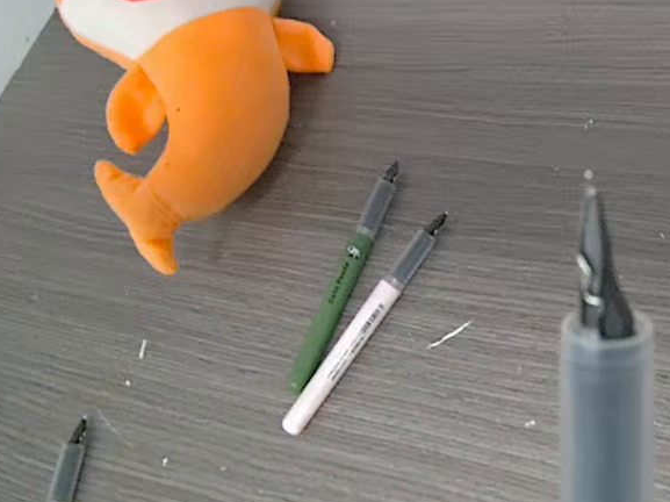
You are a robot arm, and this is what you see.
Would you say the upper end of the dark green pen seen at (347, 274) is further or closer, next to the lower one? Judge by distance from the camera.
Further.
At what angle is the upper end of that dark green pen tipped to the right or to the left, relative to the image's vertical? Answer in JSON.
{"direction": "right", "degrees": 24}
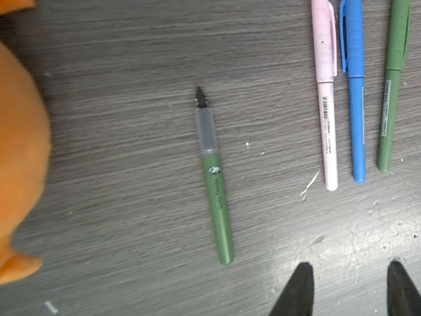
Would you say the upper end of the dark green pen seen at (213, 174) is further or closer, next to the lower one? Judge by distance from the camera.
Closer.
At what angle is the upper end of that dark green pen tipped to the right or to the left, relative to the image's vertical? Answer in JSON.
{"direction": "left", "degrees": 9}
